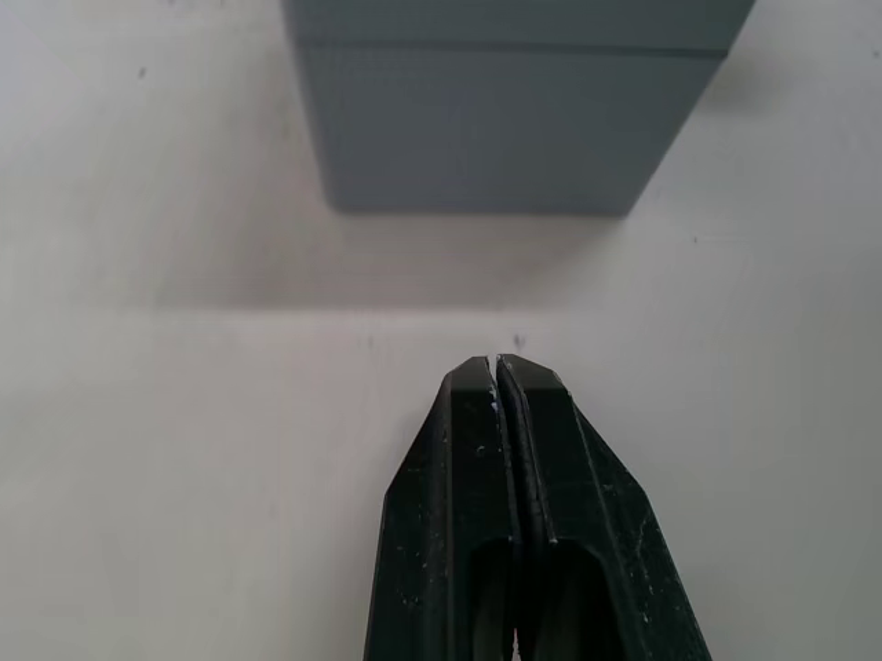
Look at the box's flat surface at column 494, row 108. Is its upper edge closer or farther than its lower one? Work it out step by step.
Normal (right, down, forward): x=0.03, y=0.91, z=-0.42
Result: Closer.
